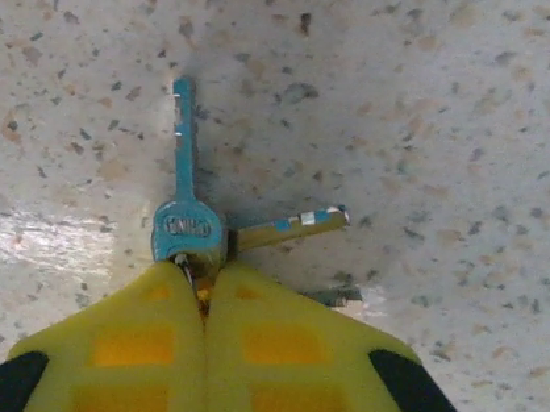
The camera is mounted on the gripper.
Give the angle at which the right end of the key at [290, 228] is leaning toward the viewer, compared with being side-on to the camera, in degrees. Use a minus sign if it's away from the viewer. 0
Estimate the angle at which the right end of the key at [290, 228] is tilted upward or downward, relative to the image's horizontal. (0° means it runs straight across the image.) 14 deg upward.
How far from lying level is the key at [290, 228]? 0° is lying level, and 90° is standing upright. 3 deg.
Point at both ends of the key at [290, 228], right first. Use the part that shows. [348, 214] and [234, 242]
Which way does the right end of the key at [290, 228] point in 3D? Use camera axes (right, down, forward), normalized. [0.97, -0.25, -0.02]
